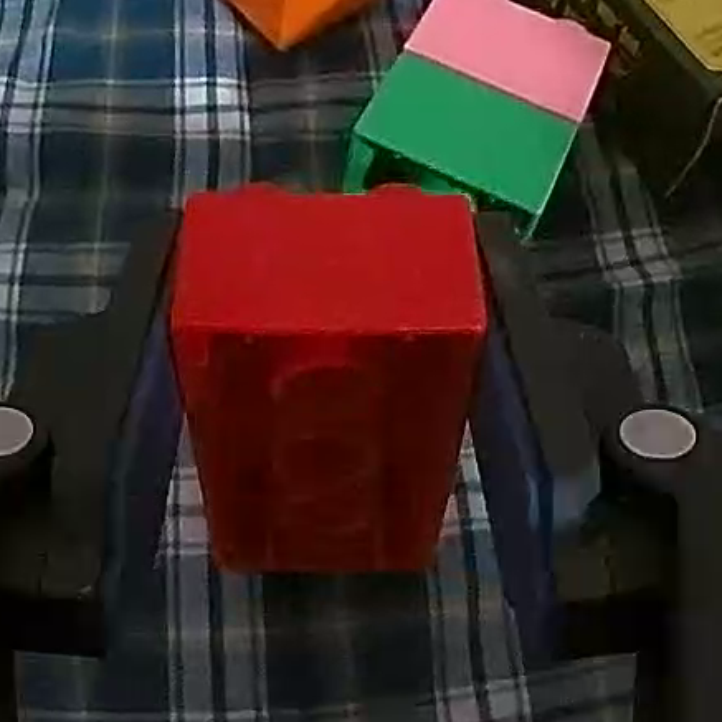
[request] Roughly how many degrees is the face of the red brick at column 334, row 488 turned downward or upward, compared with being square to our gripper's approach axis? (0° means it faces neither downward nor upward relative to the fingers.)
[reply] Down by 18°
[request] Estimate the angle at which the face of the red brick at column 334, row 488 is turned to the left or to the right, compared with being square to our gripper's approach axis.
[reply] Left by 1°
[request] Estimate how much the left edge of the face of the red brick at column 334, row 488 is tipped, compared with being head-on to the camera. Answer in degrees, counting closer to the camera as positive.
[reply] 1
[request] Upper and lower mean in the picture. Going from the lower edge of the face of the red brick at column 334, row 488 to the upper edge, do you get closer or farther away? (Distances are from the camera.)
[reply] Closer
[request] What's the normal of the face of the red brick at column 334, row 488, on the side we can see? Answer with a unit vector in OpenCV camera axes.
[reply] [0.03, 0.82, -0.58]
